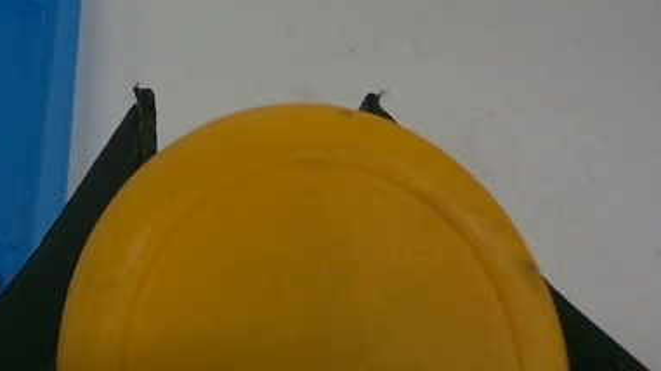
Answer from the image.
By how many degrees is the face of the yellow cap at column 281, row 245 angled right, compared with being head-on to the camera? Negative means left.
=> 3
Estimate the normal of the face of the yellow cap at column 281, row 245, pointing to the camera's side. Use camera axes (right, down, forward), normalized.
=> (0.12, -0.19, -0.97)
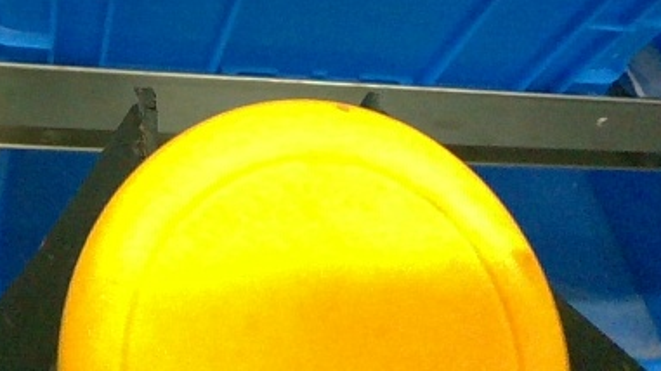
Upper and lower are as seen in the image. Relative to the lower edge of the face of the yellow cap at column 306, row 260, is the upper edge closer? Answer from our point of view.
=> No
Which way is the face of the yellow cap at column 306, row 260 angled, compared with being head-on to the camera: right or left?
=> Right
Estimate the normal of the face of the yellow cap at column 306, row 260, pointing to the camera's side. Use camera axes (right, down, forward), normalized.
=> (0.25, -0.28, -0.93)
